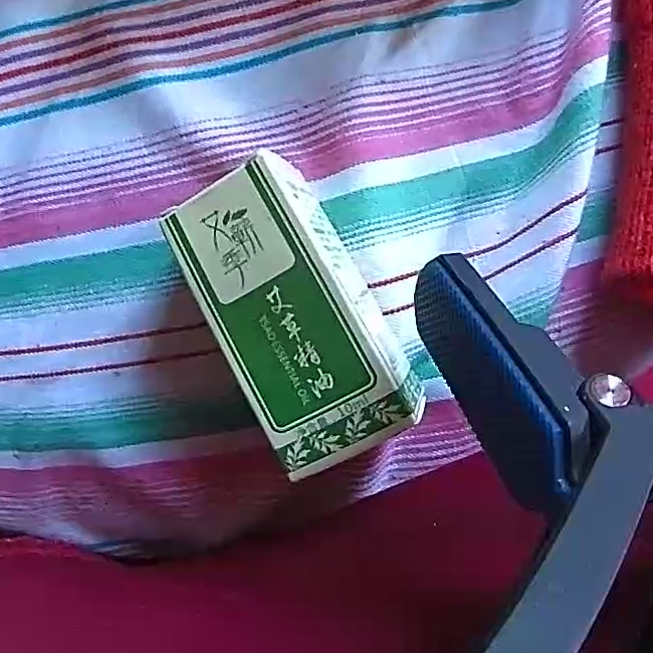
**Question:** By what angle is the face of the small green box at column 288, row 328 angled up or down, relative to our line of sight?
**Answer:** down by 3°

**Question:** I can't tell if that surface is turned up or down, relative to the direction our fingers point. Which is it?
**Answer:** up

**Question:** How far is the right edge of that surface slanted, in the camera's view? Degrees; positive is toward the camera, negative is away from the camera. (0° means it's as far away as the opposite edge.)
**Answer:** 15

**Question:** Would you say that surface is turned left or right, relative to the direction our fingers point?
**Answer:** left

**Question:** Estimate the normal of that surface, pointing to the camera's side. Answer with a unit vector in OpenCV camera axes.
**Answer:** (-0.19, 0.05, -0.98)

